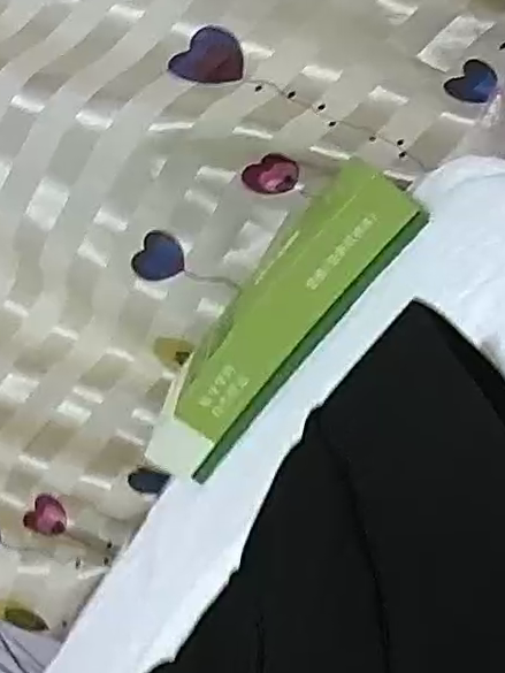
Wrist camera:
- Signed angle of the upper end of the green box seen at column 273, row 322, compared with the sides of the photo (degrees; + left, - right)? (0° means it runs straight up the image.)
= -37
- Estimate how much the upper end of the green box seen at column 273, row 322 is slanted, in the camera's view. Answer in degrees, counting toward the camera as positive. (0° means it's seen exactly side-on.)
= 9
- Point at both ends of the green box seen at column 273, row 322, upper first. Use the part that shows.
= column 388, row 179 and column 170, row 474
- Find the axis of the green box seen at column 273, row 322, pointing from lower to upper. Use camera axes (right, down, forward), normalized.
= [0.56, -0.81, -0.18]
